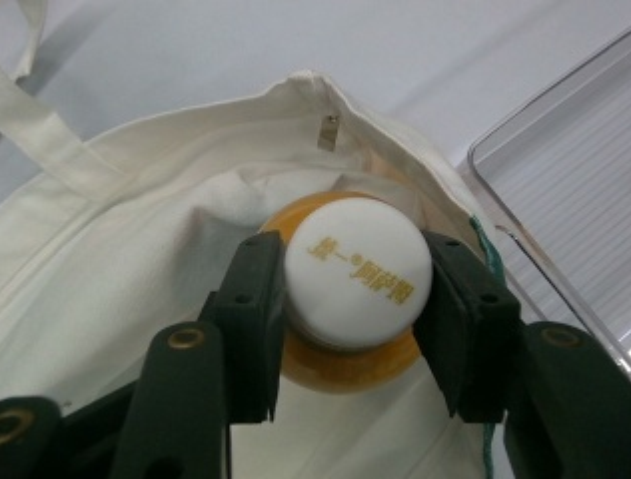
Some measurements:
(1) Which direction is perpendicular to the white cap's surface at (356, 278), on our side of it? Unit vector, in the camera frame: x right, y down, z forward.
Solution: x=-0.01, y=-0.15, z=-0.99
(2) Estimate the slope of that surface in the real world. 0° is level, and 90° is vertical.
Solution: 4°
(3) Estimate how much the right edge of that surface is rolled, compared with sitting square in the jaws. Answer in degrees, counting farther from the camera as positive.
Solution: -2
